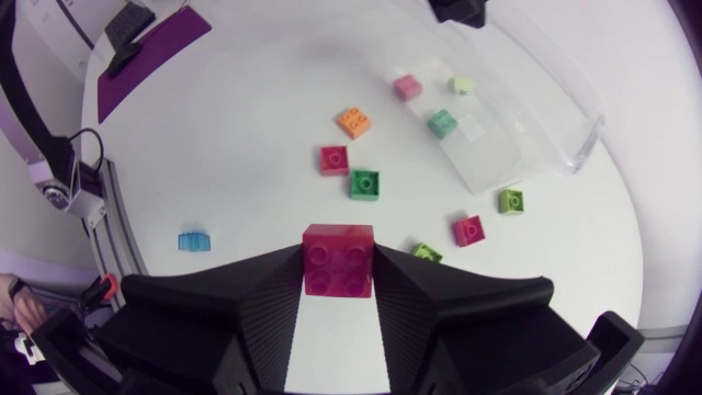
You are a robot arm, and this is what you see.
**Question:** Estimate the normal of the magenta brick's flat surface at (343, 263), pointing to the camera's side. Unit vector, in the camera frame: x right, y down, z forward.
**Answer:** (-0.04, 0.09, -0.99)

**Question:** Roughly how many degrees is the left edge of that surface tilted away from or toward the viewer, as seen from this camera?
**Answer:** 4 degrees away from the viewer

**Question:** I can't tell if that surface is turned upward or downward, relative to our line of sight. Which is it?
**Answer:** downward

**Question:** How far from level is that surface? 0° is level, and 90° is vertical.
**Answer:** 22 degrees

